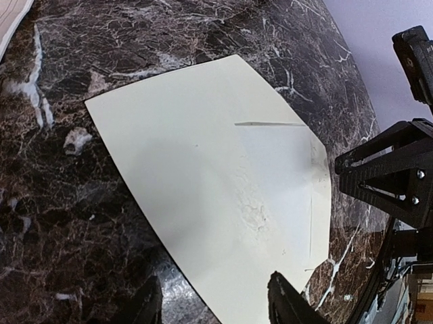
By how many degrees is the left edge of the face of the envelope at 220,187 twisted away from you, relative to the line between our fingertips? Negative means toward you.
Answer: -34
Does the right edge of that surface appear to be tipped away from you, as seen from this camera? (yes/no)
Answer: yes
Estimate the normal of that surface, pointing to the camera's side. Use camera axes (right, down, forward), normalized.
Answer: x=0.56, y=-0.18, z=-0.81
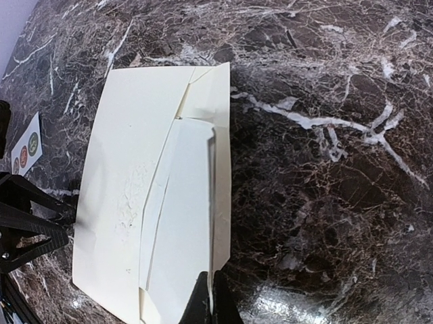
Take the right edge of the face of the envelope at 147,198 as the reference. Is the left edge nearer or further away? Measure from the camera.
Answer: further away
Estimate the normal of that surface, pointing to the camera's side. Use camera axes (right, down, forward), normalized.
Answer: x=-0.38, y=-0.13, z=-0.91
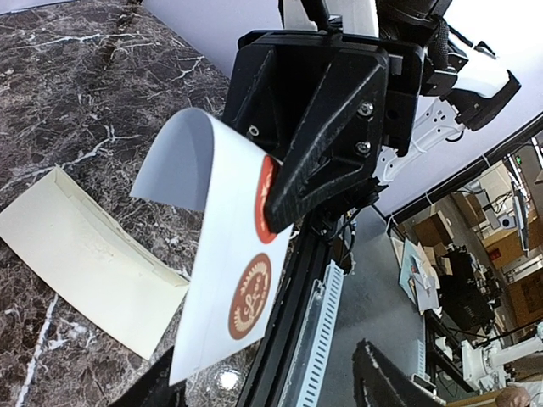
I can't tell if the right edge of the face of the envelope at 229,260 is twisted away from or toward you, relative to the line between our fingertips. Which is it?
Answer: away
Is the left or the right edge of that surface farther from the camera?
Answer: right
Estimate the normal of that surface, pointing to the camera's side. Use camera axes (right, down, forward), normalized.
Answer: x=0.89, y=0.13, z=-0.45
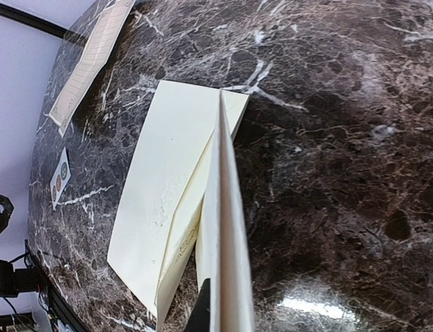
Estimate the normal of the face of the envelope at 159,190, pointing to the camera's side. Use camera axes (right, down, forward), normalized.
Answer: x=-0.58, y=-0.13, z=-0.80
